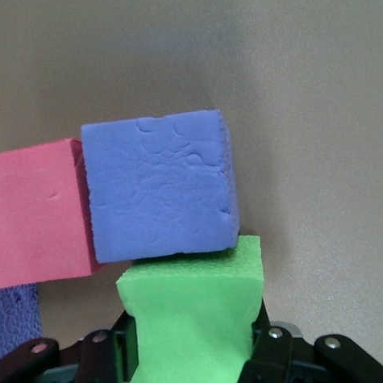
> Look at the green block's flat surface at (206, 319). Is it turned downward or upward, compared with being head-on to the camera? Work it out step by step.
Normal (right, down, forward): (-0.18, 0.17, -0.97)
Result: down
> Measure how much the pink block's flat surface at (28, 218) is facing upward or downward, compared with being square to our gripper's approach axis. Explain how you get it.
Normal (right, down, forward): (-0.17, 0.05, -0.98)
Fingers: (0.08, -0.12, 0.99)
Result: 4° up
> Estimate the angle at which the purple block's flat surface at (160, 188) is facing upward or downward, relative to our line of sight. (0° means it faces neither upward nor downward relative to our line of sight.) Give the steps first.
Normal (right, down, forward): (-0.17, 0.04, -0.98)
Result: 2° down
